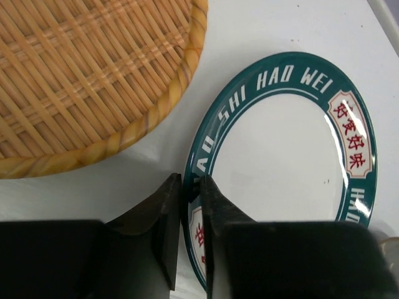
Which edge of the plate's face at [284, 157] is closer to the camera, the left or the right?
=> Left.
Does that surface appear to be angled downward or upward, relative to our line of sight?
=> Down.
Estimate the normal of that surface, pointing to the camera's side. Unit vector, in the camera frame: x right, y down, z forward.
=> x=0.43, y=0.08, z=-0.90
